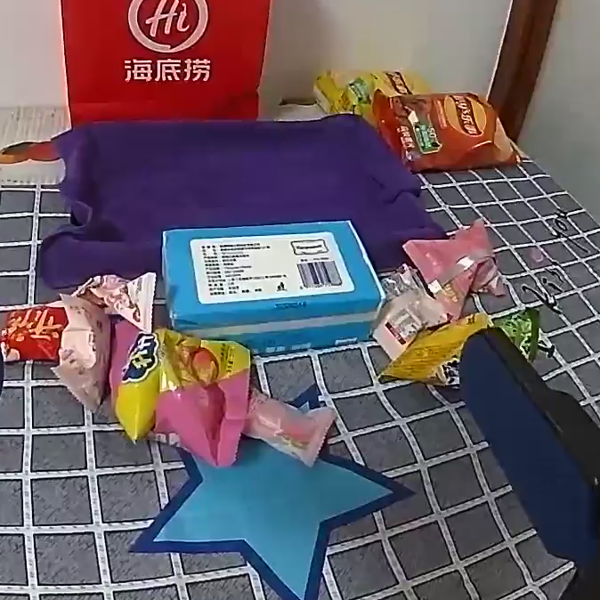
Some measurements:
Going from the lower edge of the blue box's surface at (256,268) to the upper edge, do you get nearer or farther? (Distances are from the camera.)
farther
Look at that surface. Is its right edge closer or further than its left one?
further
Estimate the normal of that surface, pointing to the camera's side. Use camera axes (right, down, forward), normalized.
x=0.17, y=-0.64, z=-0.75
